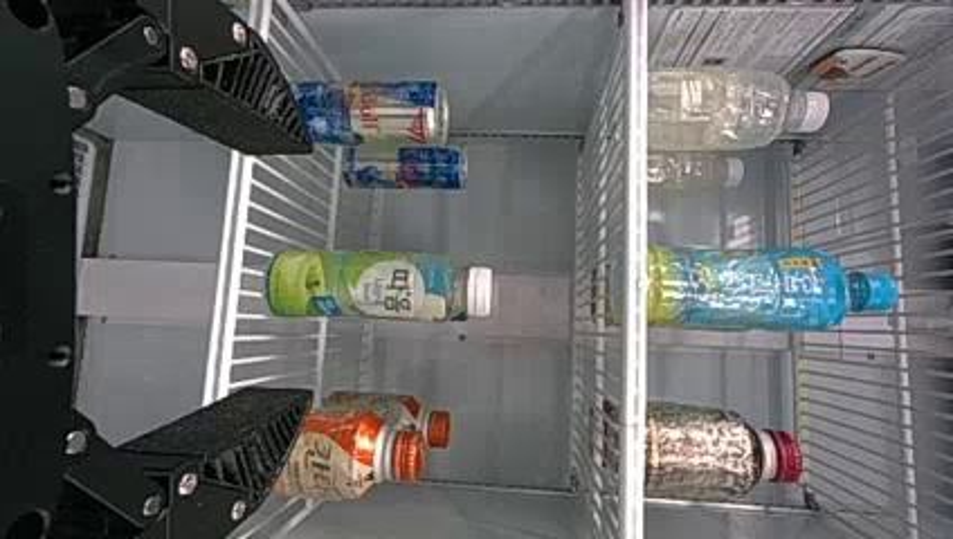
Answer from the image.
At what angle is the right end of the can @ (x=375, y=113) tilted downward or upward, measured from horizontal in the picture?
2° upward.
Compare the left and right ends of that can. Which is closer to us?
The right end.
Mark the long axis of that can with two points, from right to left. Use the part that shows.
(x=448, y=111) and (x=299, y=115)
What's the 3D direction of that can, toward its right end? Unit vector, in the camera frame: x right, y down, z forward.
[1.00, 0.00, -0.10]
